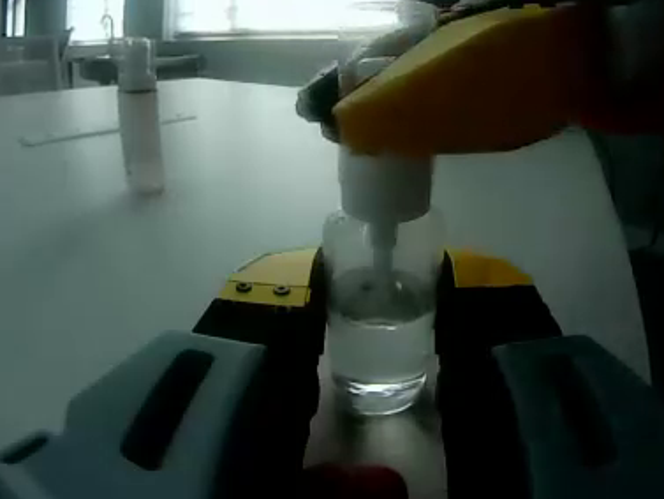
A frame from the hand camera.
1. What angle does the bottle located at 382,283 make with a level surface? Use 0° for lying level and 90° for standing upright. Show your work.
Ends: upper 385,149; lower 376,414
Axis, lower to upper (right, down, forward): (-0.01, -0.91, -0.41)
Up: (-0.02, -0.86, -0.52)
Result: 83°
